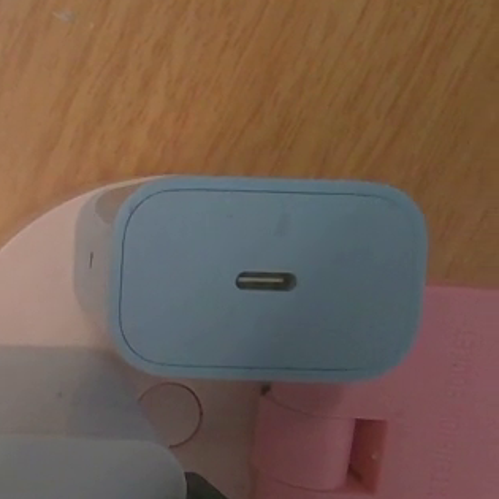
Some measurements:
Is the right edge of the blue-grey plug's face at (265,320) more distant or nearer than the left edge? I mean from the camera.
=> More distant
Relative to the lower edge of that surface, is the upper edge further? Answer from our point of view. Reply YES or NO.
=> NO
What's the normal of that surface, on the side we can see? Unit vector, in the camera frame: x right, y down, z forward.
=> [0.37, 0.12, -0.92]
